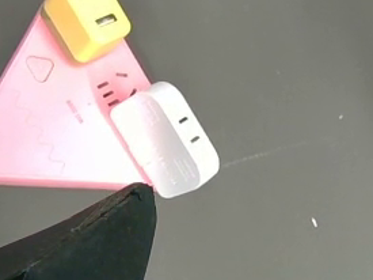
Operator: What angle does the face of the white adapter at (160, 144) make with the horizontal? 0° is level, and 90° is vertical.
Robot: 67°.
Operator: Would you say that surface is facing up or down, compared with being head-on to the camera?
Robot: Down.
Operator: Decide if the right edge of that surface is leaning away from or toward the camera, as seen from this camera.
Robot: Toward.
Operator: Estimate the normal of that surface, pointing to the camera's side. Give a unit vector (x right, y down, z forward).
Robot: (-0.66, 0.44, -0.61)
